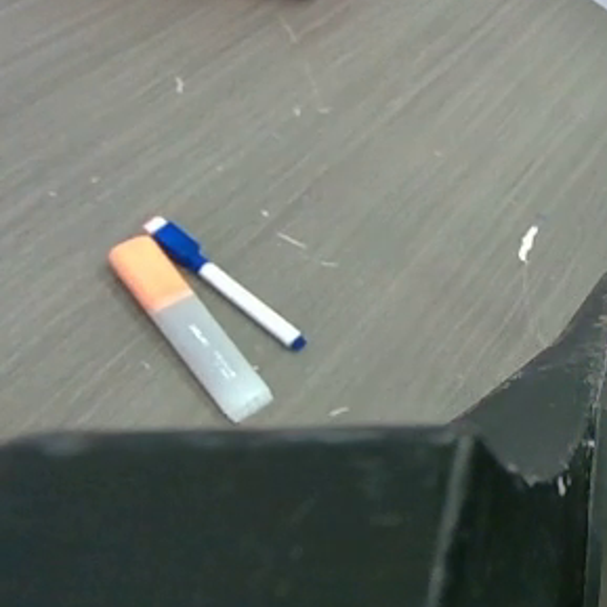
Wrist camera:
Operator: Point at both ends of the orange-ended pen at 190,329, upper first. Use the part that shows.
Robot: 123,242 and 254,412
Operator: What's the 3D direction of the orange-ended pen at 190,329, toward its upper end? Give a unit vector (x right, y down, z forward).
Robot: x=-0.57, y=-0.76, z=0.32
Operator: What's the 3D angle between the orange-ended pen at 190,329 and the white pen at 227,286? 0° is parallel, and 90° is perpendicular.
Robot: 12 degrees
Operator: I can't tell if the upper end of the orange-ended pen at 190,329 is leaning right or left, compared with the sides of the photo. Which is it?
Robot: left
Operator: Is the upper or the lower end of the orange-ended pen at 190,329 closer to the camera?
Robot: the lower end
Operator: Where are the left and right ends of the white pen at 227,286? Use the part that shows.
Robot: 148,221 and 302,347
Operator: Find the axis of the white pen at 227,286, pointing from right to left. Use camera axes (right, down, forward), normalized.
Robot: x=-0.73, y=-0.64, z=0.23
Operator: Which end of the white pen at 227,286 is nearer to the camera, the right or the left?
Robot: the right end
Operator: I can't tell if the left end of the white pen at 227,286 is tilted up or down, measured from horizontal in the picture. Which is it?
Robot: up
